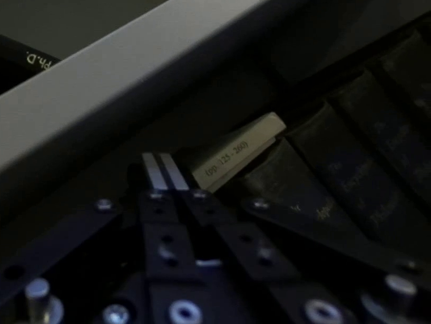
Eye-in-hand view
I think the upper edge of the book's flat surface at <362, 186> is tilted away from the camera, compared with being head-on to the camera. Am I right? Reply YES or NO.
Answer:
YES
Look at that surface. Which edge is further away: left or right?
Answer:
Right
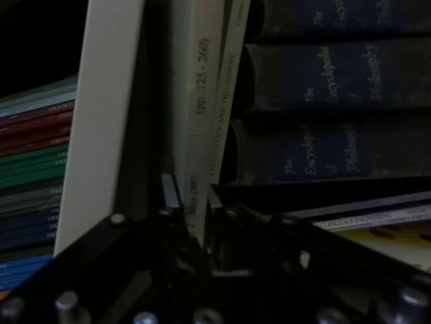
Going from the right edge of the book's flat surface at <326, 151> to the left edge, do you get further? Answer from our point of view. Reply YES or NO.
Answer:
NO
